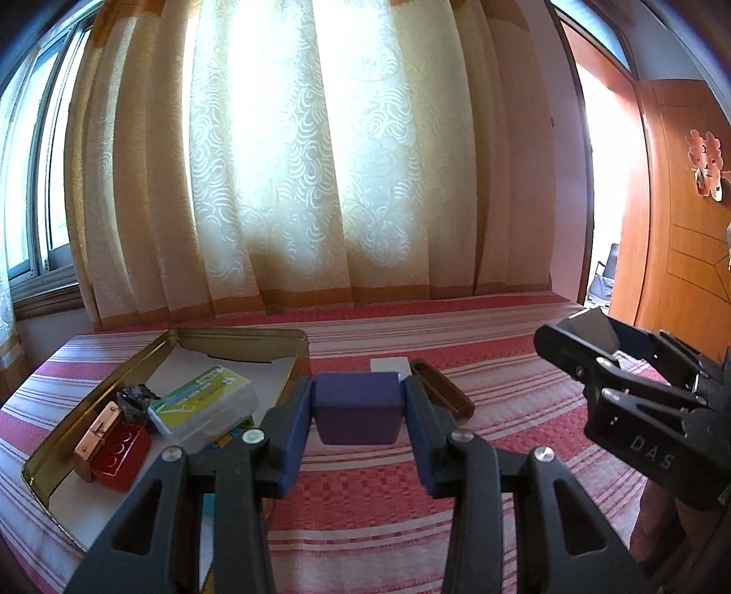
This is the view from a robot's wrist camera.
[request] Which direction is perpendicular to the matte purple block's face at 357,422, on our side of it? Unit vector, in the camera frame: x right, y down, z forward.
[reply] (0.01, 0.50, -0.87)
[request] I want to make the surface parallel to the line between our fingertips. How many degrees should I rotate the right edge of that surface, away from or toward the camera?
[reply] turn it away from the camera by 1 deg
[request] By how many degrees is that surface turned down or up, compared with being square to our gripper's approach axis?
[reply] down by 18 deg
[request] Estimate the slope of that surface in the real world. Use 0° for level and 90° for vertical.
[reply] 79 deg
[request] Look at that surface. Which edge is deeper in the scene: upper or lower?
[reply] lower
